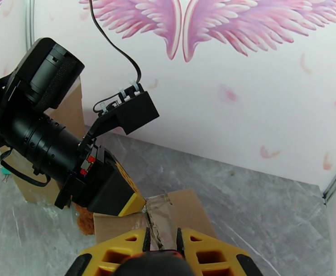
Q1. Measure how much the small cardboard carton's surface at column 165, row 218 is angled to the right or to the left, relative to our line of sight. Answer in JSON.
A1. {"direction": "right", "degrees": 1}

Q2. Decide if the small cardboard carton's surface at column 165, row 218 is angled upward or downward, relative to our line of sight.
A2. Up

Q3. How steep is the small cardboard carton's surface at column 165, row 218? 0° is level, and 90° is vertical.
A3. 5°

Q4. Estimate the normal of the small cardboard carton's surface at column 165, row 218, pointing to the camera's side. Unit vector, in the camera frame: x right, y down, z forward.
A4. x=0.01, y=-0.85, z=-0.53

